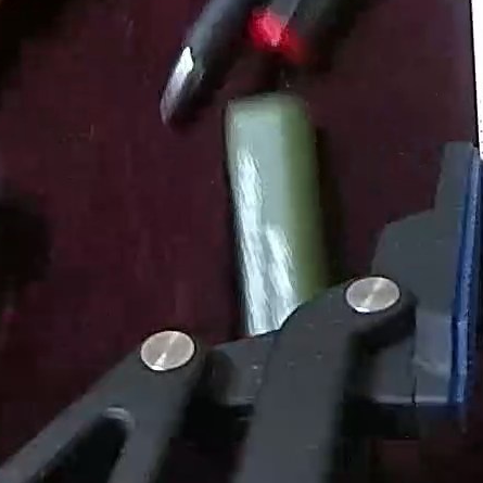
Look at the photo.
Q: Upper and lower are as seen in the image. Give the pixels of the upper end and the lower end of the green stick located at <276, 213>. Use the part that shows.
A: <269, 92> and <288, 334>
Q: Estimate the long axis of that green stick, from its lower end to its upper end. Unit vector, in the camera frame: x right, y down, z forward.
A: [-0.03, -0.95, 0.31]
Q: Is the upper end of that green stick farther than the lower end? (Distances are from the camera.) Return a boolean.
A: true
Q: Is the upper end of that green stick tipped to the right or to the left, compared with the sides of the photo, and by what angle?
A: 5 degrees left
